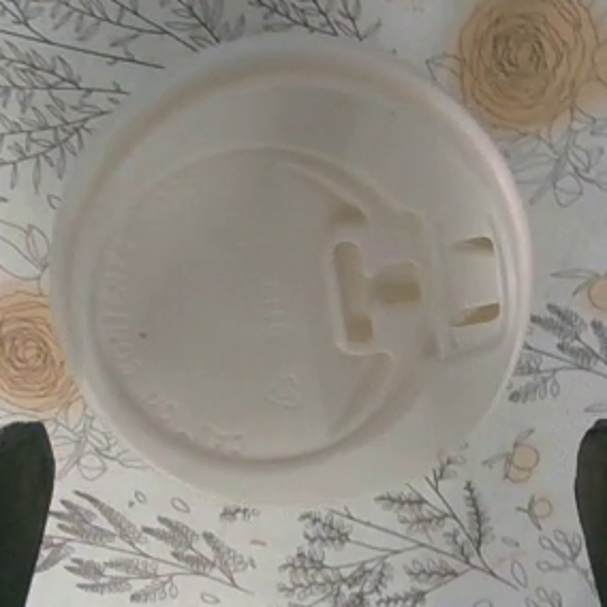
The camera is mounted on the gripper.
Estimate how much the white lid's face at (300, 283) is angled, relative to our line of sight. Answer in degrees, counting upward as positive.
-13
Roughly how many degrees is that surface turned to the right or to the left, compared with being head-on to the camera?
0°
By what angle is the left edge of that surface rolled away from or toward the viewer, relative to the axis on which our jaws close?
toward by 1°
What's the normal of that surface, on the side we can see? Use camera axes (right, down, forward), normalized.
(0.00, 0.25, -0.97)
